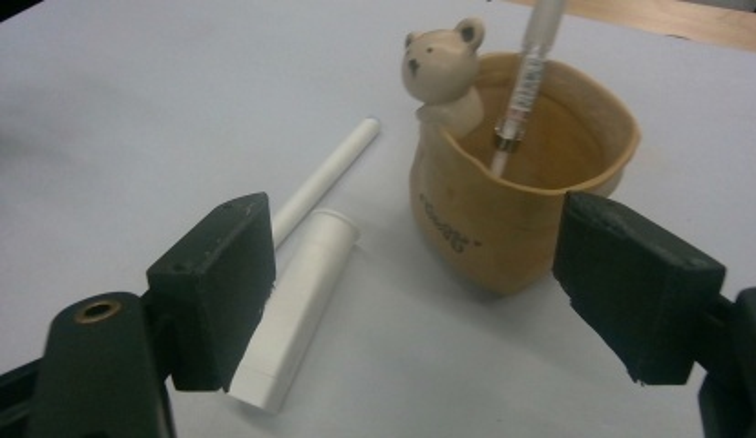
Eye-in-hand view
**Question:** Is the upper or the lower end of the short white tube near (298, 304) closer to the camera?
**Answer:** The lower end.

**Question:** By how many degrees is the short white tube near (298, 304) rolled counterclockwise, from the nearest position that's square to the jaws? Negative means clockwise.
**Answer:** -28

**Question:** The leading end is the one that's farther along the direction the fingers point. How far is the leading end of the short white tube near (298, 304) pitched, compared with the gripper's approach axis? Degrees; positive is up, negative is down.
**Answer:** 43

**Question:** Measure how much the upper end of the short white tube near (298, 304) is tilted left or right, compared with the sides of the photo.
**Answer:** 26° right.

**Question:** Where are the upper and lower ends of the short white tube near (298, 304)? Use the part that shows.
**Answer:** (341, 215) and (250, 404)

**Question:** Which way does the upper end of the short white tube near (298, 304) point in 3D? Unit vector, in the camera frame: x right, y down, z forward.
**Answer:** (0.35, -0.82, 0.45)

